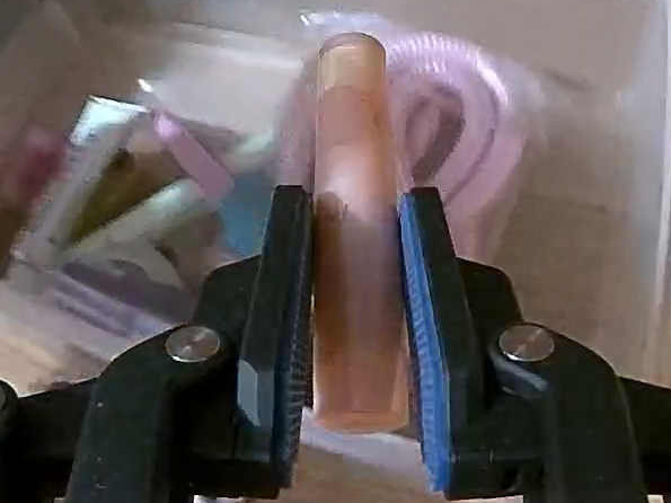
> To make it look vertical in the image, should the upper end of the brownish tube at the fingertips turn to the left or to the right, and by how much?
Turn it to the right by 2°.
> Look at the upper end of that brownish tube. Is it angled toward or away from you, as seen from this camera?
Away from me.
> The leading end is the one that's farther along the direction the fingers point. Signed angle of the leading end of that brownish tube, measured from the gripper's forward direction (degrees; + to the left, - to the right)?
1
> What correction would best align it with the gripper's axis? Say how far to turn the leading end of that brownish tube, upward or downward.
Turn it downward by 28°.
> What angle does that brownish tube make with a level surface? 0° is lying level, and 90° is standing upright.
1°.
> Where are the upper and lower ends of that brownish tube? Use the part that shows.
[351, 34] and [363, 433]
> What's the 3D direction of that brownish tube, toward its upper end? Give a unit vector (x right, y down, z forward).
x=-0.01, y=-0.87, z=0.49
